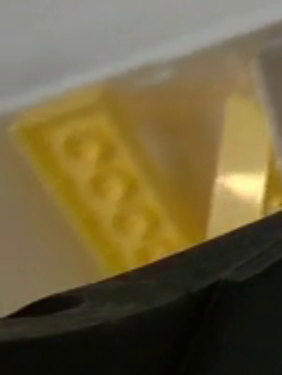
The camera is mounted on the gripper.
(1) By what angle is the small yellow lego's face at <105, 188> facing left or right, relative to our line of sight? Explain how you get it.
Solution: Normal (right, down, forward): (-0.39, 0.39, -0.84)
Result: 27 deg left
